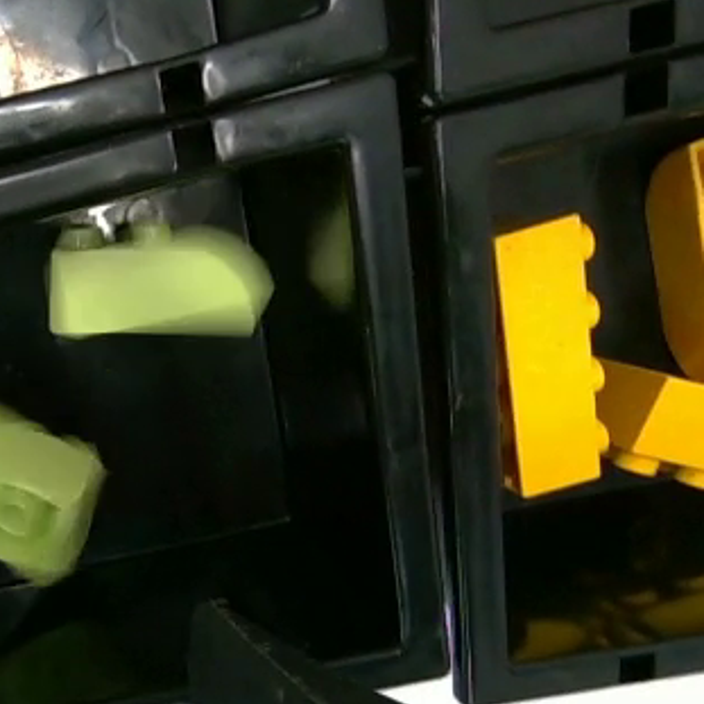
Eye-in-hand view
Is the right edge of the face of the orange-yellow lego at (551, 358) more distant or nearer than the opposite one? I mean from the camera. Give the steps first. Normal (right, down, forward): (0.34, 0.10, -0.94)
Result: More distant.
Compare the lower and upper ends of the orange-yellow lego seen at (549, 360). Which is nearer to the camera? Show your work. Ends: upper (536, 222); lower (562, 494)
Axis, lower to upper (right, down, forward): (-0.17, -0.97, -0.16)
Result: Upper.
